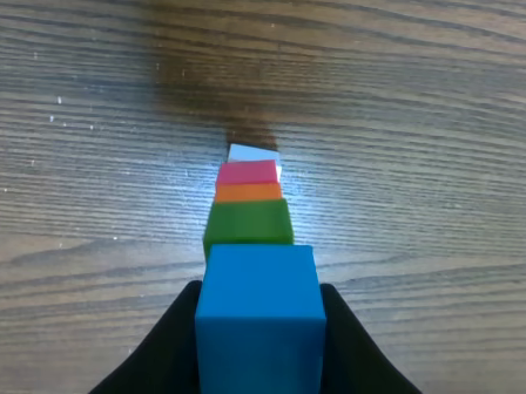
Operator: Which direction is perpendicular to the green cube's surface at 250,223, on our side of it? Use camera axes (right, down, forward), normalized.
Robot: [-0.04, -0.86, -0.51]
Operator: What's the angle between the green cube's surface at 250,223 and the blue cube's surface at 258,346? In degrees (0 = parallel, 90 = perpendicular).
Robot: 76°
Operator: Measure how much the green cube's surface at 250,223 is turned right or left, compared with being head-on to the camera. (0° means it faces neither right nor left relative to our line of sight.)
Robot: left by 6°
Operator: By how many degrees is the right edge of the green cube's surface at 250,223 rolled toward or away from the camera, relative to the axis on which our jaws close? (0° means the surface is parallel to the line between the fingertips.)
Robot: toward the camera by 4°
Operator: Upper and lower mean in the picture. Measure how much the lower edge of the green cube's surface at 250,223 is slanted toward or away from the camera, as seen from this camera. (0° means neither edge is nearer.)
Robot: toward the camera by 56°
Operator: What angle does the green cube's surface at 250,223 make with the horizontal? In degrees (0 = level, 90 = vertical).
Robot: 80°
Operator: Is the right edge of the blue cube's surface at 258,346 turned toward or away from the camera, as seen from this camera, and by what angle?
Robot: toward the camera by 2°
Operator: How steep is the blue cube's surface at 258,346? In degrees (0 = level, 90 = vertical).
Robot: 5°
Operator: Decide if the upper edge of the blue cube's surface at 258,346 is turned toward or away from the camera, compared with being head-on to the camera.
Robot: toward the camera
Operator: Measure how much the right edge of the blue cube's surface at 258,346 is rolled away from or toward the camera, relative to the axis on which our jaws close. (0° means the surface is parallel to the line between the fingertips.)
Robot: toward the camera by 1°
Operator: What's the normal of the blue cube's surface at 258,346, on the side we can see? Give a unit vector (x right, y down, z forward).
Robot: [-0.01, 0.29, -0.96]
